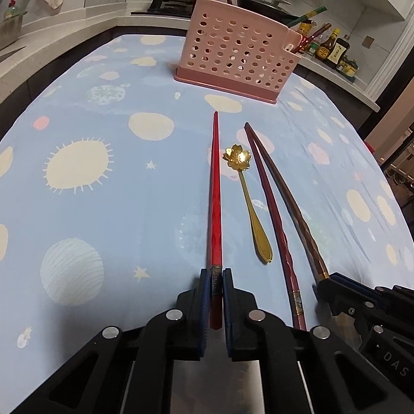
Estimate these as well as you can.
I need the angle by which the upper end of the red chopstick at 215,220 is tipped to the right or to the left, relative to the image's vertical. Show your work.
Ends: upper 215,111; lower 216,329
Result: 0°
